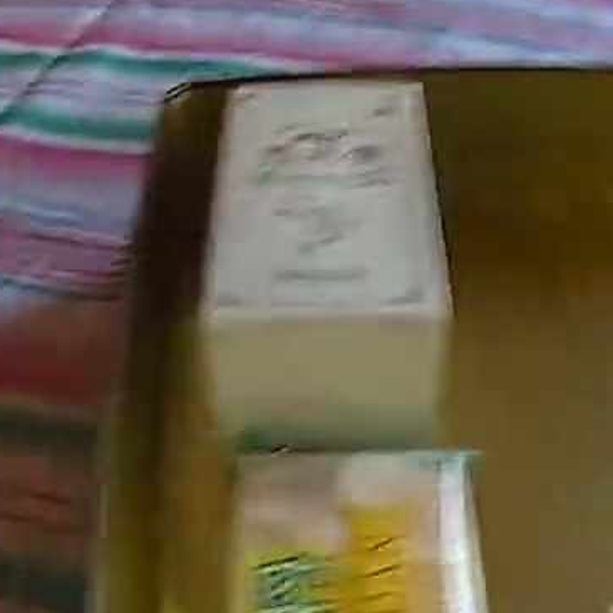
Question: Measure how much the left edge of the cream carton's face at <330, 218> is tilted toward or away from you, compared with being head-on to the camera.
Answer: 2° toward

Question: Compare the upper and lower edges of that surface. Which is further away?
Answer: upper

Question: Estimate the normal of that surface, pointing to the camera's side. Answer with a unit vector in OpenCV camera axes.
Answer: x=0.00, y=-0.73, z=-0.68

